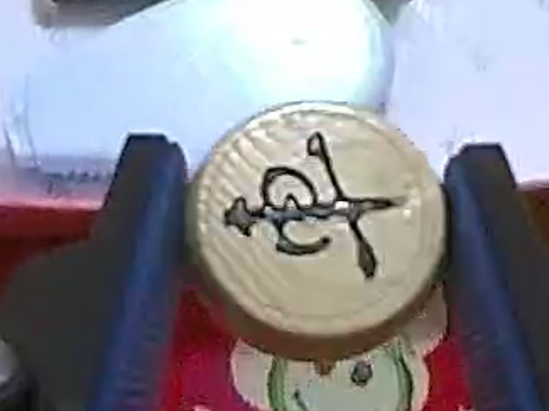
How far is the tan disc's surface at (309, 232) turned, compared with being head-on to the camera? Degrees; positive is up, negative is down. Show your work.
Normal (right, down, forward): x=-0.01, y=-0.34, z=-0.94
Result: 18

